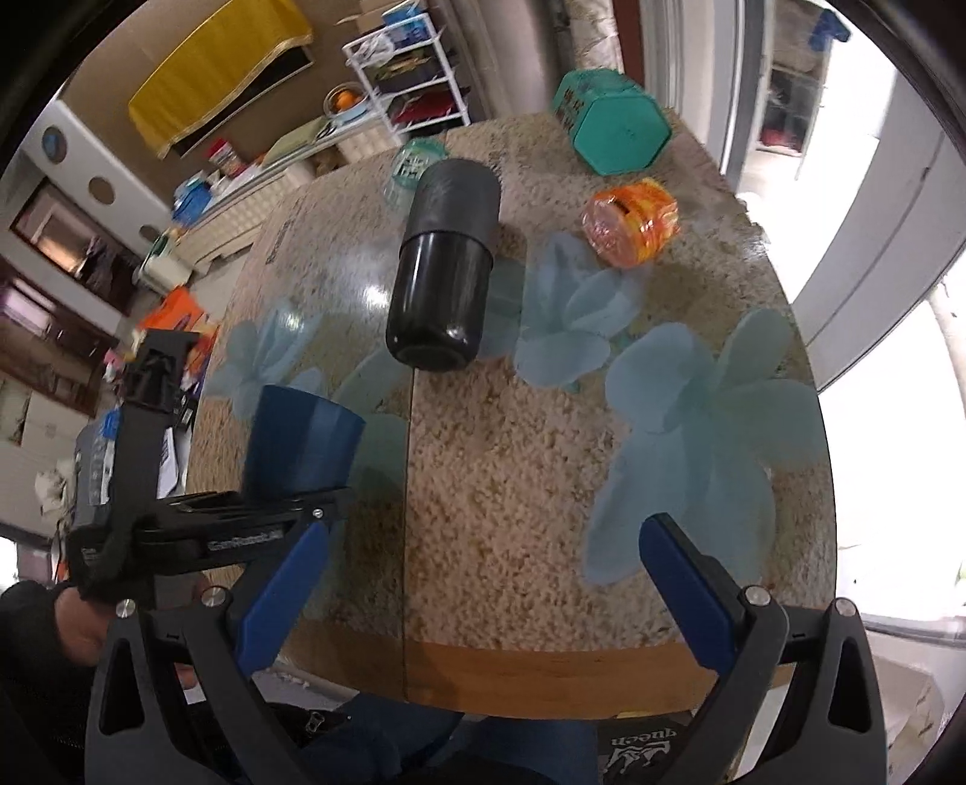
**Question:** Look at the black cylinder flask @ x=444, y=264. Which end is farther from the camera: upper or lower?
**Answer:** Upper

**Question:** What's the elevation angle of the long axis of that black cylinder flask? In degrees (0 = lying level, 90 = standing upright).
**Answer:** 8 deg

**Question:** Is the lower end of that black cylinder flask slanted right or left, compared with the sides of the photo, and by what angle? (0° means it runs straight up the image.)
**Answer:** Left by 10 deg

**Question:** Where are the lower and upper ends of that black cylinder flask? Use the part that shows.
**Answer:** x=426, y=371 and x=466, y=158

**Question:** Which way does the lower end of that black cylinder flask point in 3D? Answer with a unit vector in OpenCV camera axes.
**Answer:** (-0.11, 0.97, -0.20)

